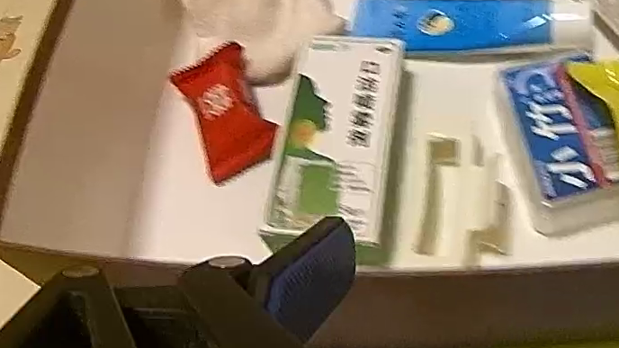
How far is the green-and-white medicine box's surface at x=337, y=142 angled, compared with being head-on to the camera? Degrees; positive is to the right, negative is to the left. -11
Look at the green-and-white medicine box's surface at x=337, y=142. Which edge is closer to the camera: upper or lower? the lower edge
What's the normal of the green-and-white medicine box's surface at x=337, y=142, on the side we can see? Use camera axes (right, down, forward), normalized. [-0.20, -0.45, -0.87]
